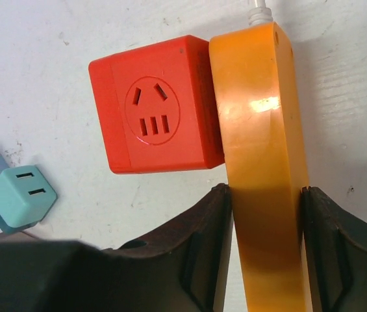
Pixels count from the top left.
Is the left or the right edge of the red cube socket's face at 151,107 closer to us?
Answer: Right
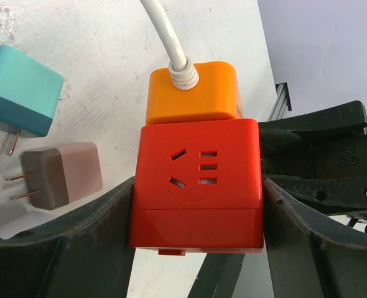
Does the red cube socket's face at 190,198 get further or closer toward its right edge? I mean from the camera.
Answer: Closer
